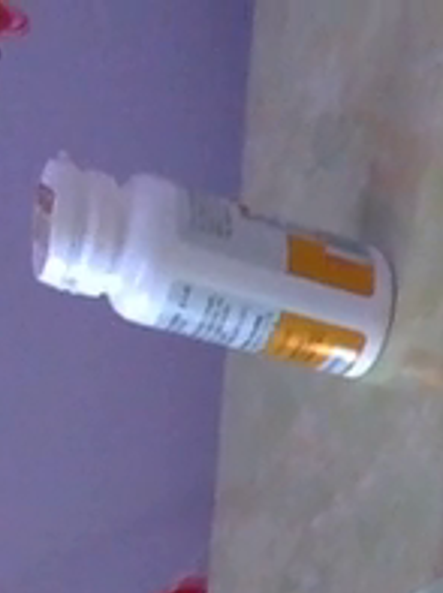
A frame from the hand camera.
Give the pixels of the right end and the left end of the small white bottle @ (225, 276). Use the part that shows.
(389, 323) and (33, 219)
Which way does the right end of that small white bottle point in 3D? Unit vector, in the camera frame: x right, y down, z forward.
x=0.95, y=0.21, z=0.22
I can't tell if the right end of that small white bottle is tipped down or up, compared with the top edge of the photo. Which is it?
Down
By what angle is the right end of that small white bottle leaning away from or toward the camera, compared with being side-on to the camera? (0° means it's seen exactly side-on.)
Away by 13°
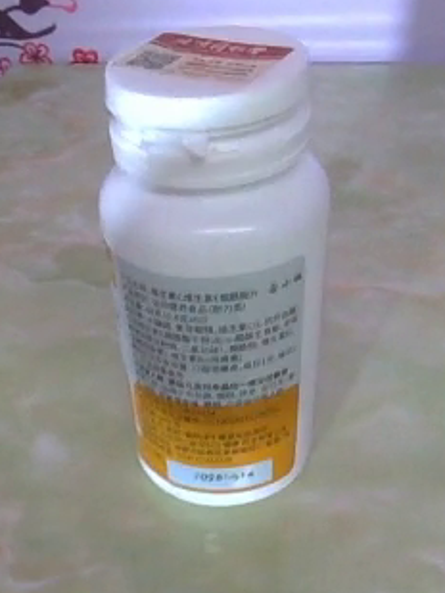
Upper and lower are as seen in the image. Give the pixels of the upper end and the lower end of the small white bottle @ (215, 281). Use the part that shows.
(200, 29) and (228, 505)
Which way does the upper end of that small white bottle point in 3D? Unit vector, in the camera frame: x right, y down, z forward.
x=-0.05, y=-0.86, z=-0.50
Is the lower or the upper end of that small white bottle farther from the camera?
Lower
